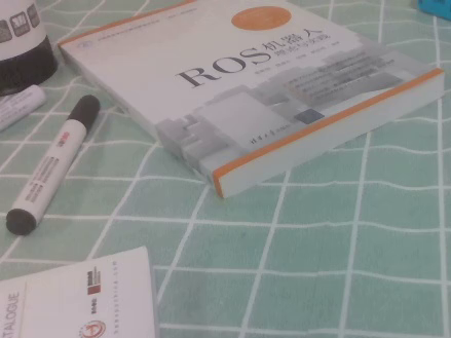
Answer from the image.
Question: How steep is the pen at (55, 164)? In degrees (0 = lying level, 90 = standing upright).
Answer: 0 degrees

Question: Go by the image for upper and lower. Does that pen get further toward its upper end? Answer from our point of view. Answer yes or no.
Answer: Yes

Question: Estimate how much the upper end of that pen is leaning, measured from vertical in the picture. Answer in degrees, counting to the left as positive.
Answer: -30

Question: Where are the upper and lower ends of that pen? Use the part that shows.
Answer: (93, 96) and (15, 234)

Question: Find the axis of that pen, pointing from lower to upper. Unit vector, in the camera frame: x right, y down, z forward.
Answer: x=0.12, y=-0.56, z=0.82

